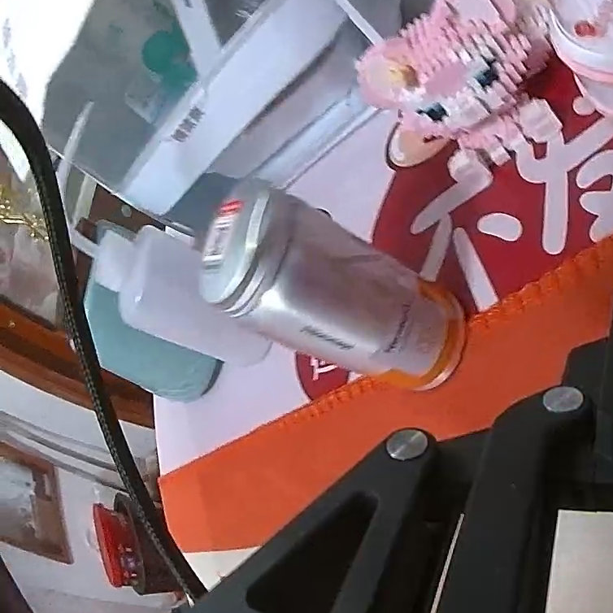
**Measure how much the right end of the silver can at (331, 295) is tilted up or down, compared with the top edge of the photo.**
27° down

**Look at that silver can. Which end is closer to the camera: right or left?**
the left end

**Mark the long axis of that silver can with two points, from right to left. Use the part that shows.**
(461, 354) and (210, 225)

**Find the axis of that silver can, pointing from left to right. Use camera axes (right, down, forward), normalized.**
[0.81, 0.35, 0.46]

